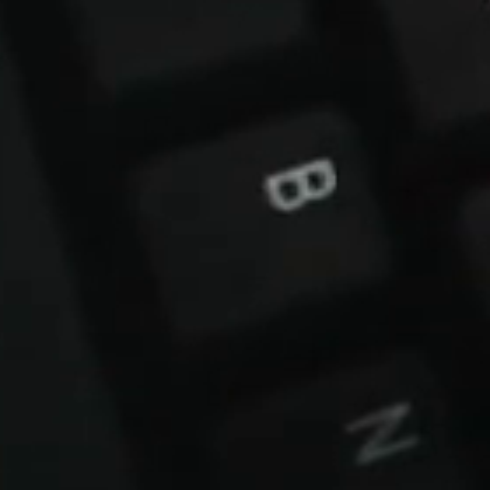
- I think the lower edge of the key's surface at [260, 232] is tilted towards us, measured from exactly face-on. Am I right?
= yes
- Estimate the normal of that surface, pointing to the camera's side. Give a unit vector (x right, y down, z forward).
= x=-0.12, y=-0.19, z=-0.98
